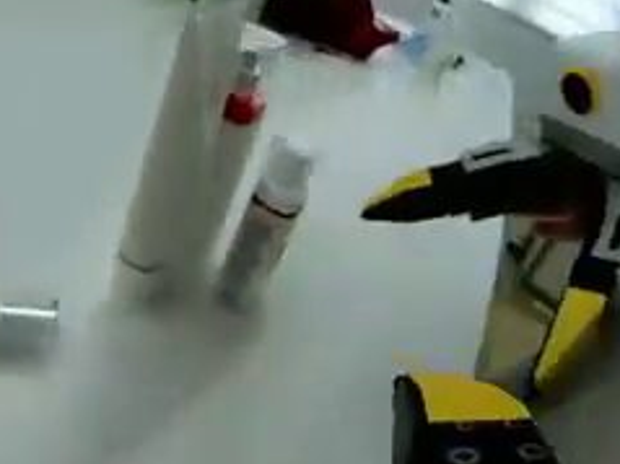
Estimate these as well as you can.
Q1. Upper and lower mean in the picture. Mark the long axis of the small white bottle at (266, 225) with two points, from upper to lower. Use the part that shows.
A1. (298, 144) and (230, 305)

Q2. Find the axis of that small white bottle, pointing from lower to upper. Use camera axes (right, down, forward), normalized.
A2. [0.37, -0.80, -0.48]

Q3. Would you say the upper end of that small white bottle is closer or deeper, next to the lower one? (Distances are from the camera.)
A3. closer

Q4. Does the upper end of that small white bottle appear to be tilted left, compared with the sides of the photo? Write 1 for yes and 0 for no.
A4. 0

